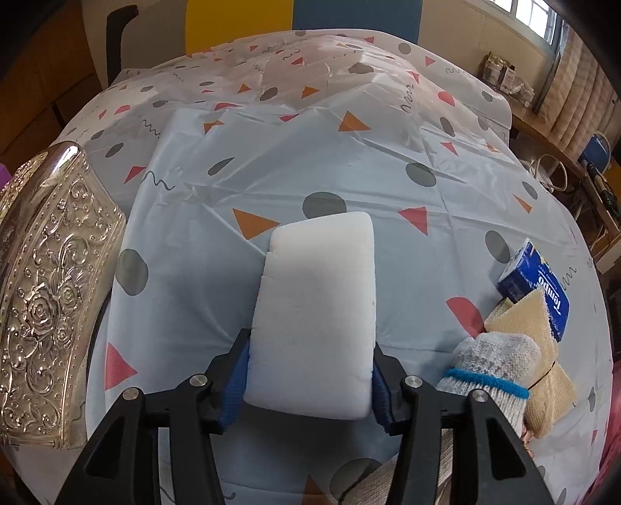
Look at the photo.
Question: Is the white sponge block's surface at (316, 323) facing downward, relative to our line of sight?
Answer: No.

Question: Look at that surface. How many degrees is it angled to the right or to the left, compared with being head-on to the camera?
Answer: Left by 19 degrees.

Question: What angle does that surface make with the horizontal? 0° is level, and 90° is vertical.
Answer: 22 degrees.

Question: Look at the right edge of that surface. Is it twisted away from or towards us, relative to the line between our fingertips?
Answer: Towards.

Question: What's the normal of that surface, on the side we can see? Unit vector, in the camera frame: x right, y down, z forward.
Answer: (-0.33, -0.53, -0.78)

